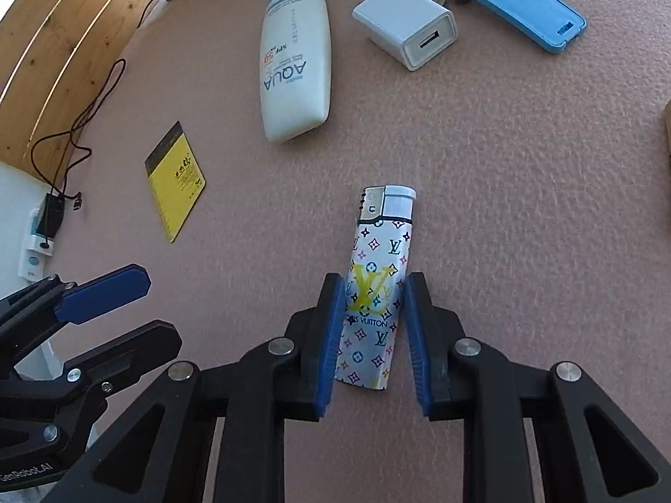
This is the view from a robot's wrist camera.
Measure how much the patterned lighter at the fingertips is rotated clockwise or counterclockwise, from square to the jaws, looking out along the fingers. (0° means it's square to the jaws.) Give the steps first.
Ends: upper (388, 184); lower (360, 388)
Axis, lower to upper (right, down, forward): x=0.15, y=-0.98, z=0.09
Fingers: x=0.10, y=-0.41, z=0.91
Result: 9° CW

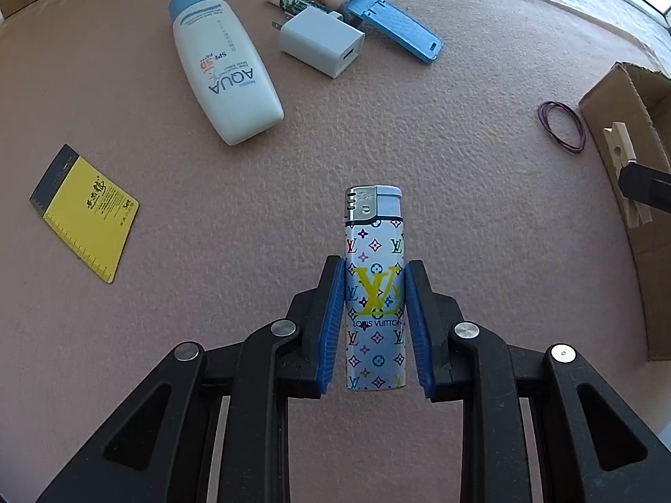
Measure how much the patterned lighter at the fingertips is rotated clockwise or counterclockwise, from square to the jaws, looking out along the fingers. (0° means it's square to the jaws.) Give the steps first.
Ends: upper (373, 185); lower (375, 390)
Axis, lower to upper (right, down, forward): x=0.02, y=-0.99, z=0.13
Fingers: x=0.10, y=-0.46, z=0.88
Result: 1° CCW

